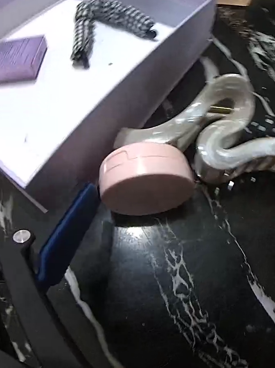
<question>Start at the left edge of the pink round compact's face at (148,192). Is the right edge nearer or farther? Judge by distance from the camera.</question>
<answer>Farther.</answer>
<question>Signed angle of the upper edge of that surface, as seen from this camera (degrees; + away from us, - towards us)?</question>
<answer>-61</answer>
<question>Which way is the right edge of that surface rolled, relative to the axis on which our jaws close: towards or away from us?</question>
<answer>Away from us.</answer>
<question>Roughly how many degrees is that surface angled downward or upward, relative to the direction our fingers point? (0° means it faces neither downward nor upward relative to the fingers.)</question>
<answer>Downward by 29°.</answer>
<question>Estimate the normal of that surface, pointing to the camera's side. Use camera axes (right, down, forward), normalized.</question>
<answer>x=0.13, y=0.85, z=-0.51</answer>
